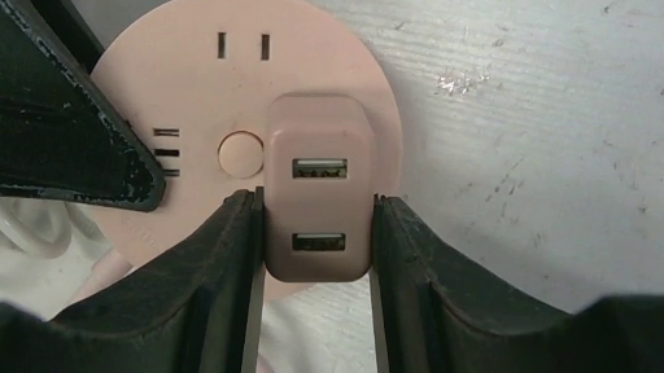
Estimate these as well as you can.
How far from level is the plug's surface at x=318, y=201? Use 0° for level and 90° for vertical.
22 degrees
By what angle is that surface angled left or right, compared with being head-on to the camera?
0 degrees
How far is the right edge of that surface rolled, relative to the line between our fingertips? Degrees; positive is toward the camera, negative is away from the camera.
0
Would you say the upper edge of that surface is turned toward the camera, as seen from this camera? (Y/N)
Y
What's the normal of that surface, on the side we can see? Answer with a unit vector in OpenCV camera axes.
(0.02, 0.23, -0.97)
